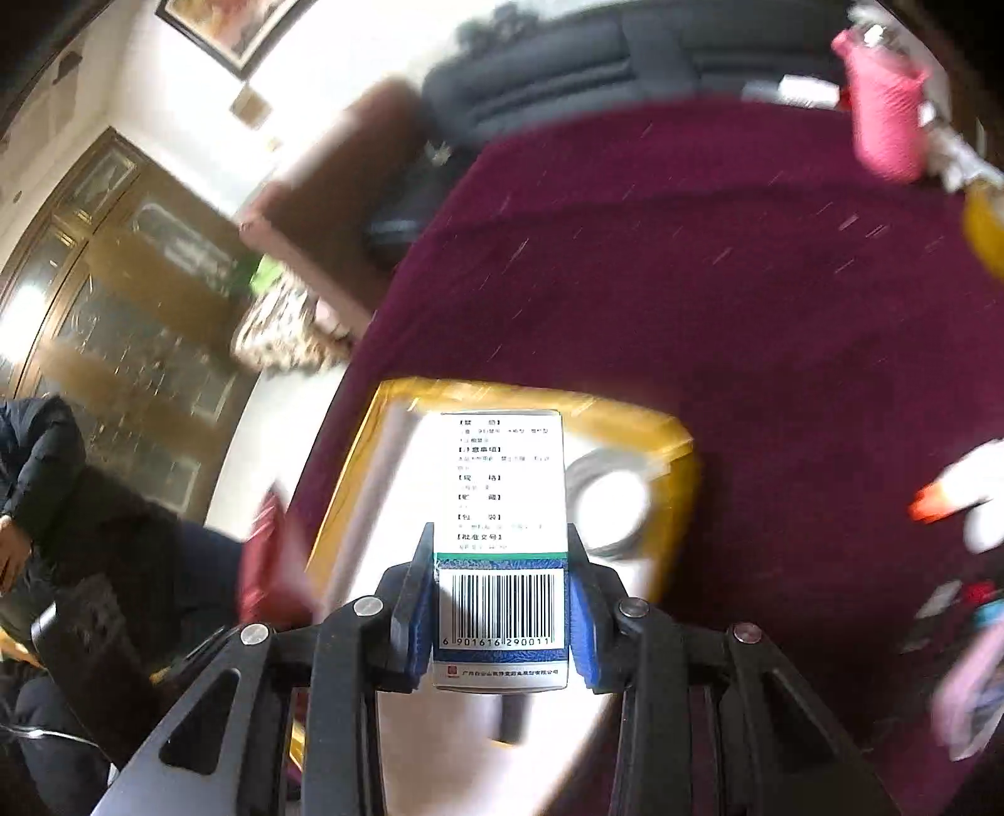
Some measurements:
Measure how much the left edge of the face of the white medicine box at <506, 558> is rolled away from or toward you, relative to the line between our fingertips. away from me by 4°
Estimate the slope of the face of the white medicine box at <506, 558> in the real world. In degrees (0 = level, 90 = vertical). 26°
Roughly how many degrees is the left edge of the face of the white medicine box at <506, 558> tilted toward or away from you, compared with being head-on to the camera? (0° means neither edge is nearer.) away from me by 3°
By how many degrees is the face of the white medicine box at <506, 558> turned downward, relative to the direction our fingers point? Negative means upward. -36
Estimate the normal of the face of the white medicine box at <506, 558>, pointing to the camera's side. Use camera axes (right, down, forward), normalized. (-0.06, -0.42, -0.91)
